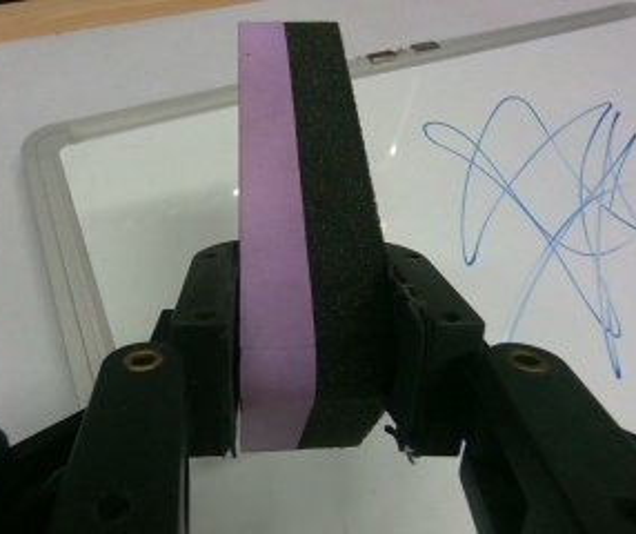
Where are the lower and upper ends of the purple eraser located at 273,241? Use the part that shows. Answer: 280,450 and 266,22
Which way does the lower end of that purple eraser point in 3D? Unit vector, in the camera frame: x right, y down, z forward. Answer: (0.07, 0.91, -0.41)
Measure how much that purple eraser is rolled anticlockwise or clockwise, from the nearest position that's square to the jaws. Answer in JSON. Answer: {"direction": "anticlockwise", "degrees": 1}
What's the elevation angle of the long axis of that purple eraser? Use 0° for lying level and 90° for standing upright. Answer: 11°
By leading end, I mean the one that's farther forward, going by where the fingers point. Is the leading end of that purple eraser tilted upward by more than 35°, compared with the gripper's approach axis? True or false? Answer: true
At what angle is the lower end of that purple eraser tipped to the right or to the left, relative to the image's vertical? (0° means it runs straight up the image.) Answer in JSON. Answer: {"direction": "right", "degrees": 2}
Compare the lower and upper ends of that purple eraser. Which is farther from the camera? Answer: the upper end
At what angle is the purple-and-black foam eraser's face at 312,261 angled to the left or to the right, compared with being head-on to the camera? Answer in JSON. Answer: {"direction": "right", "degrees": 9}
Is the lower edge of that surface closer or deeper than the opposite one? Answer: closer
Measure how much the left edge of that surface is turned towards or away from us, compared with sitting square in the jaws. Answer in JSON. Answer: {"direction": "towards", "degrees": 3}
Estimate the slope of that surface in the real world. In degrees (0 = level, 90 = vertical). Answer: 12°
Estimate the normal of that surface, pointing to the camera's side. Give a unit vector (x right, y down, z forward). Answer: (0.15, -0.41, -0.90)
